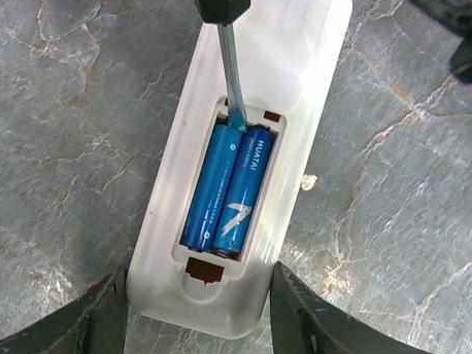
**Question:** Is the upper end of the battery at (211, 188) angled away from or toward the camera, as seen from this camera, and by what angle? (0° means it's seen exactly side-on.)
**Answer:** Away from the camera by 3°.

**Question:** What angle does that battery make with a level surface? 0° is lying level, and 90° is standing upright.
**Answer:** 0°.

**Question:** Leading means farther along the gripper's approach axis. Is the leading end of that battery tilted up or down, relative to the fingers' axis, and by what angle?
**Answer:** Up by 43°.

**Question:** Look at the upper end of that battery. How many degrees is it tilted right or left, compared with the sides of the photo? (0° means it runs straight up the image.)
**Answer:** Right by 16°.

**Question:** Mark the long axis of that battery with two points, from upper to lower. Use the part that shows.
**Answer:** (229, 126) and (194, 249)

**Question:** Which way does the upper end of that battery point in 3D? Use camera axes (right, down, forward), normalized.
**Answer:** (0.27, -0.96, 0.09)

